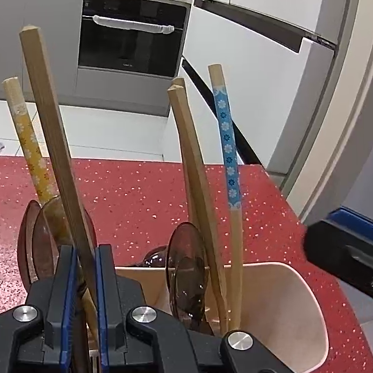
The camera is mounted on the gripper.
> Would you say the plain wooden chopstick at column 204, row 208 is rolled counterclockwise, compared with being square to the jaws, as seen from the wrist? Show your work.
Ends: upper column 172, row 85; lower column 224, row 333
Axis, lower to upper (right, down, forward): [-0.23, -0.95, -0.21]
Fingers: [-0.31, -0.30, 0.90]
Result: yes
